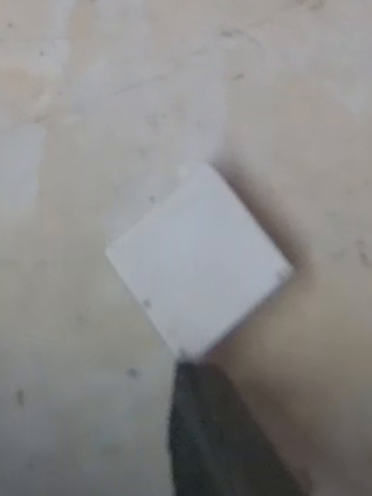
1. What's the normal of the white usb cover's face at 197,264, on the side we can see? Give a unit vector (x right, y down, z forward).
(0.14, -0.03, -0.99)
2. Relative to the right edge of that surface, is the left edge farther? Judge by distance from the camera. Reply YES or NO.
NO
